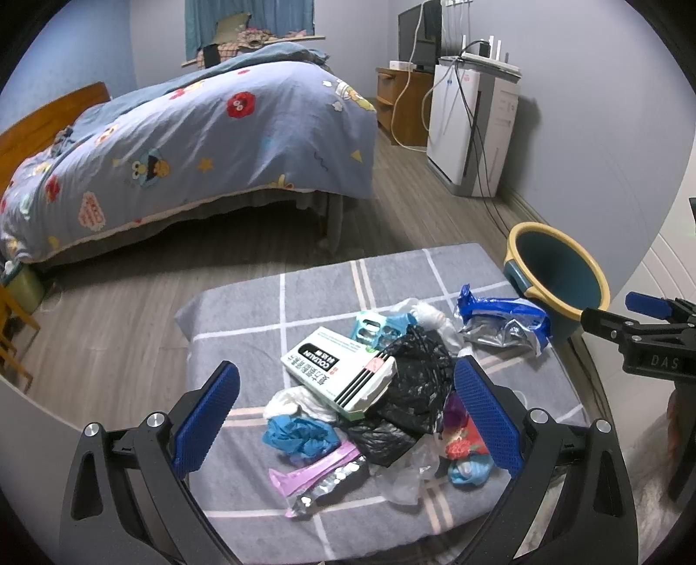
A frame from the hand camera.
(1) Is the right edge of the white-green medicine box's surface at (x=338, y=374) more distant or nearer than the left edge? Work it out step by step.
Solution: Normal (right, down, forward): [-0.35, -0.80, -0.49]
Result: nearer
